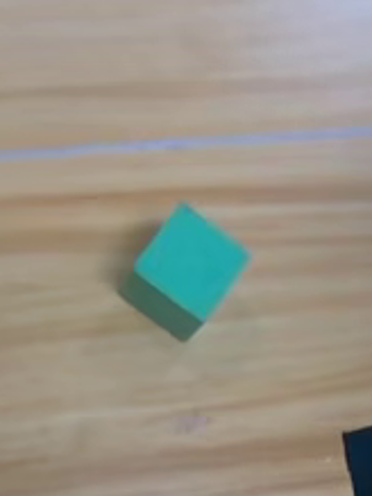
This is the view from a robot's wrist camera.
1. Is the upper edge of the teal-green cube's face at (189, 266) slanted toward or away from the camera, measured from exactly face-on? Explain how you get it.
Normal (right, down, forward): x=0.20, y=-0.33, z=-0.92
Result: Away from the camera.
